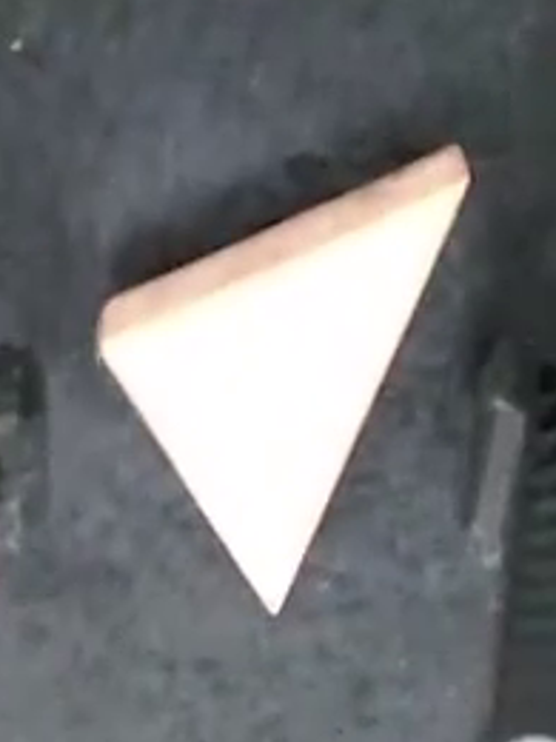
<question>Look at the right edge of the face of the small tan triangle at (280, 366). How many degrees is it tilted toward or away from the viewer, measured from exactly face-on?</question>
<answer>9° away from the viewer</answer>
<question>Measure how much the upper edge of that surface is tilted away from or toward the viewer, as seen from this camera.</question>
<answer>32° toward the viewer</answer>
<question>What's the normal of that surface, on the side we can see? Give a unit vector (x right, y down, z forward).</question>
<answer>(0.13, 0.53, -0.84)</answer>
